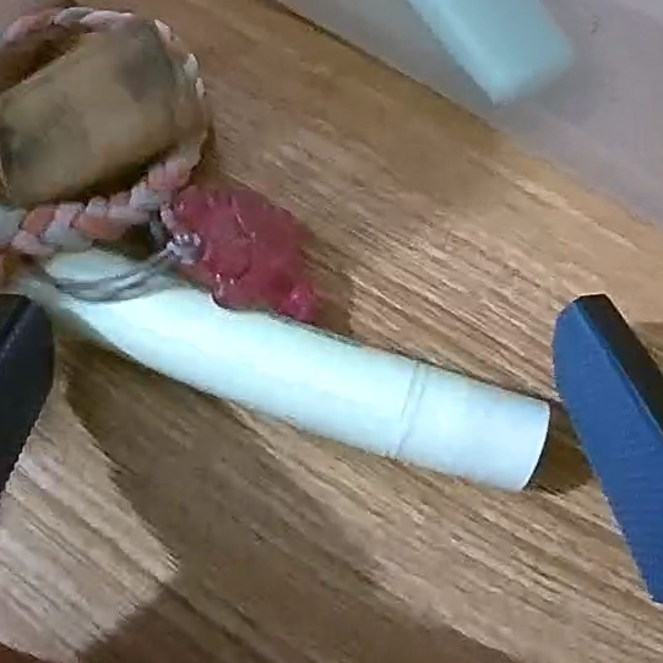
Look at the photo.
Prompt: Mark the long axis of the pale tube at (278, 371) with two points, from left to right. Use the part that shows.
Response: (19, 275) and (544, 445)

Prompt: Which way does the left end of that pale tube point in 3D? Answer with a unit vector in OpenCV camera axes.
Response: [-0.95, -0.30, 0.08]

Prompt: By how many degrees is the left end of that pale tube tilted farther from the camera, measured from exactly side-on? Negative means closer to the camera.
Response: 8

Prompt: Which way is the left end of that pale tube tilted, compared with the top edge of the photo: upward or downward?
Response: up

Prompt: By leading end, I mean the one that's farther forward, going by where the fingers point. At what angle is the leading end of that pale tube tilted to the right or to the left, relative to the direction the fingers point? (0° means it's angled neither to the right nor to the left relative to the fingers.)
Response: left by 75 deg

